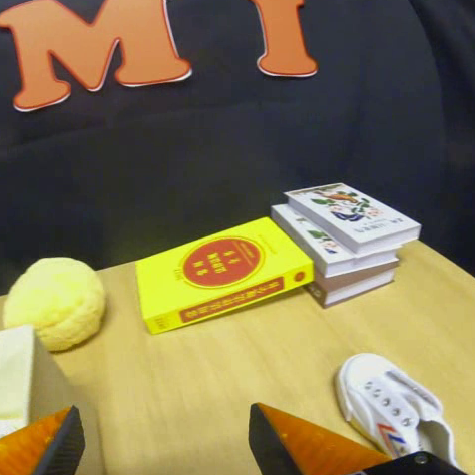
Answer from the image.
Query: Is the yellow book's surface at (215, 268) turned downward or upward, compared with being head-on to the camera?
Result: Upward
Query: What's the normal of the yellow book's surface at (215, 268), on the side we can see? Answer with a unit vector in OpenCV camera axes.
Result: x=-0.17, y=-0.82, z=-0.54
